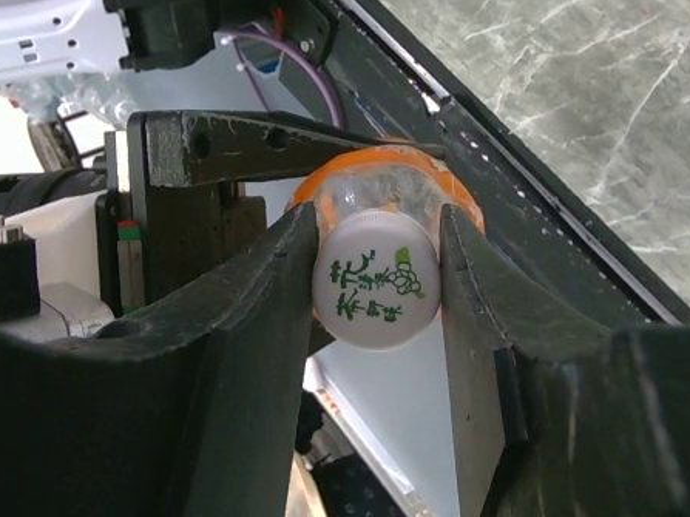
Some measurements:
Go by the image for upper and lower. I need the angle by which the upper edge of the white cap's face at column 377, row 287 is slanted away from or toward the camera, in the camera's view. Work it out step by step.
Normal (right, down, forward): (-0.09, 0.18, -0.98)
Result: 13° toward
